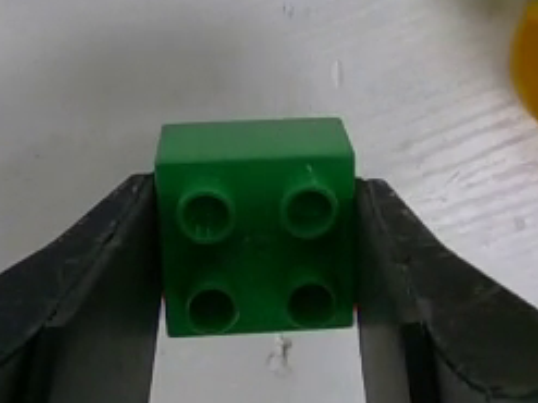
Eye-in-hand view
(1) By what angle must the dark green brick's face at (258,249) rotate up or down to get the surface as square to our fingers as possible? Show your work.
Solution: Normal (right, down, forward): x=0.06, y=0.32, z=-0.95
Fingers: x=0.01, y=-0.84, z=0.54
Result: Turn it down by 39 degrees.
